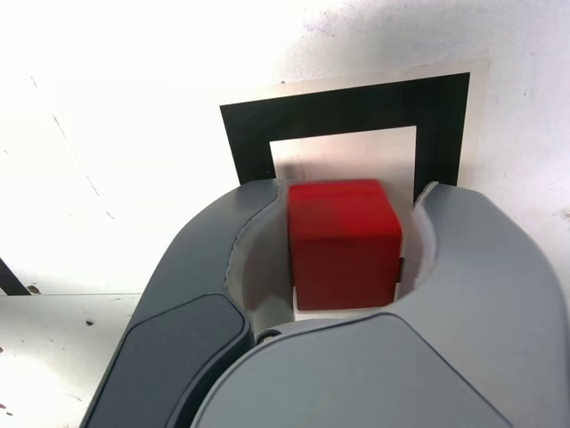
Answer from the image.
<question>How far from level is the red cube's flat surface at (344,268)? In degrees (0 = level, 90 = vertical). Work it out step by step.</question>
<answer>Normal (right, down, forward): x=-0.02, y=0.46, z=-0.89
Up: x=-0.12, y=0.56, z=-0.82
Result: 9°.</answer>
